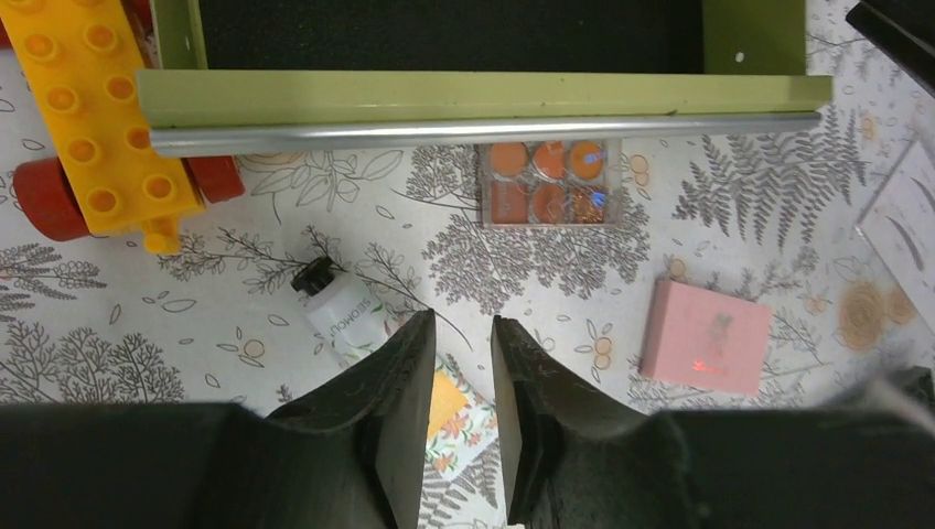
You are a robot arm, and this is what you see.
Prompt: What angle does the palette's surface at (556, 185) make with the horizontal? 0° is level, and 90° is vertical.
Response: 1°

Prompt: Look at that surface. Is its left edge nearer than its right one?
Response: Yep

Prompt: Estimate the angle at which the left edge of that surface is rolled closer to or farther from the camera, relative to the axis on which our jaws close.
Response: 18° closer

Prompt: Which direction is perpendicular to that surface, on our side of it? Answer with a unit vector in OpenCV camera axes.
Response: x=0.30, y=0.02, z=-0.95

